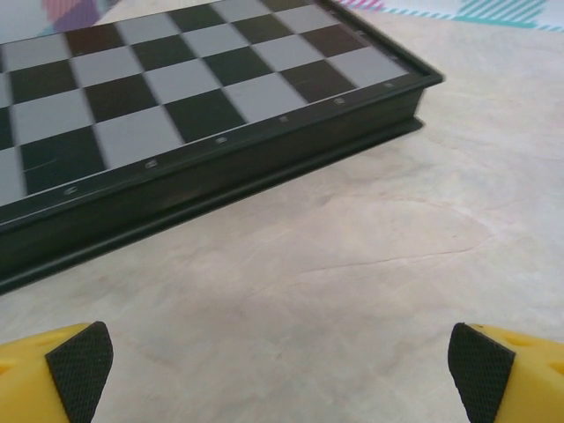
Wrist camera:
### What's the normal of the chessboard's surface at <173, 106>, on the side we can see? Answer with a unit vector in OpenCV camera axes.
(0.04, -0.60, -0.80)

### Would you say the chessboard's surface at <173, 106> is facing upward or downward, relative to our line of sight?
up

